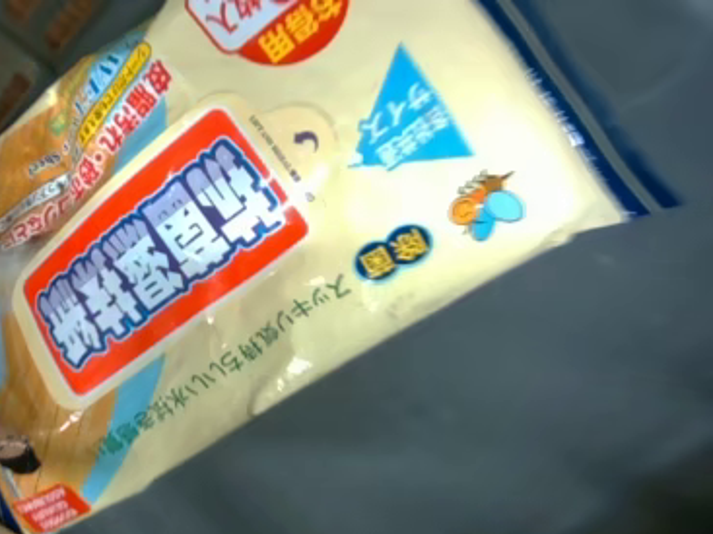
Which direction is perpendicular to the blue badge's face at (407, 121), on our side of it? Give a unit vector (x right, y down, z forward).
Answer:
x=0.32, y=0.07, z=-0.94
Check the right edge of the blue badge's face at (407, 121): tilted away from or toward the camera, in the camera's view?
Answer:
Away
